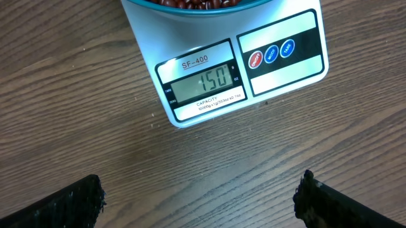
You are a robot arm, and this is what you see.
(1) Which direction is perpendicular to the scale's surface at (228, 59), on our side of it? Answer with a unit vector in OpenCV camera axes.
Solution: (0.05, 0.29, -0.96)
